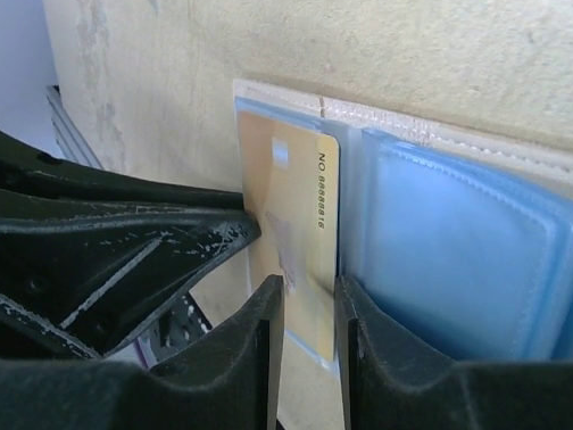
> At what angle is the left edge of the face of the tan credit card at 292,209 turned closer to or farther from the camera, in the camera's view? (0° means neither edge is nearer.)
54 deg farther
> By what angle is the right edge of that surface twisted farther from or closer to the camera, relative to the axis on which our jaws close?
50 deg closer
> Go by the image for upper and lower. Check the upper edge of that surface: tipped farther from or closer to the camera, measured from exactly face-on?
closer
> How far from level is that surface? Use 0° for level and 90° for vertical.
4 deg
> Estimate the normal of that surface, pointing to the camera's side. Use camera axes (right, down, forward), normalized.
[-0.80, 0.19, -0.56]
